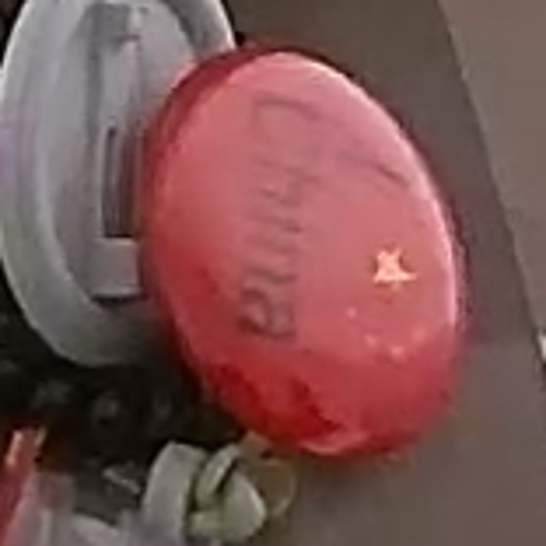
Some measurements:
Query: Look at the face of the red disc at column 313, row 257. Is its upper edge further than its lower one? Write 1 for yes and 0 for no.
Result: 1
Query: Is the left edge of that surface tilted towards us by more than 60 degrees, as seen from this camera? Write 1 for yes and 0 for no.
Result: 0
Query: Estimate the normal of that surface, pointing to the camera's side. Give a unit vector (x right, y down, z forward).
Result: x=0.69, y=-0.29, z=-0.67
